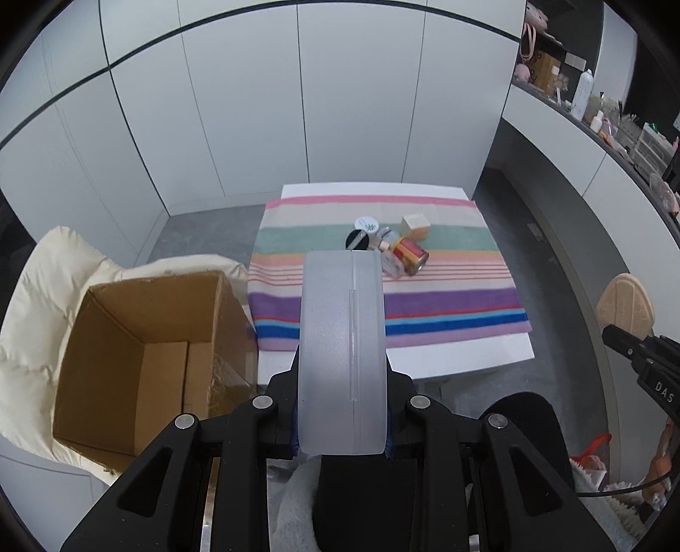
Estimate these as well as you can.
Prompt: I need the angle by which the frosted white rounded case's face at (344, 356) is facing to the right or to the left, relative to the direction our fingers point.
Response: 2° to the left

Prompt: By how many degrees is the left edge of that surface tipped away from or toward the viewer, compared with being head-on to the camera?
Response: 0°

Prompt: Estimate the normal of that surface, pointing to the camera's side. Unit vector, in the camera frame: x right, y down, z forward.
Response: x=-0.01, y=-0.41, z=-0.91

